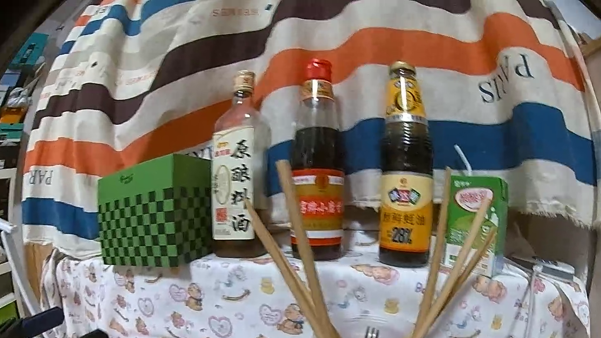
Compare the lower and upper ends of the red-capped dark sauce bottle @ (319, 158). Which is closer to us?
The lower end.

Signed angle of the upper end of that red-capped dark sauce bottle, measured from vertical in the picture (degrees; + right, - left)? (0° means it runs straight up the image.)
-3

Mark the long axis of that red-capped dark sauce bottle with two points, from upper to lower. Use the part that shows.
(314, 58) and (324, 260)

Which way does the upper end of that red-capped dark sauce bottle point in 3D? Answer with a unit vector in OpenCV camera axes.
(-0.04, -0.97, 0.24)

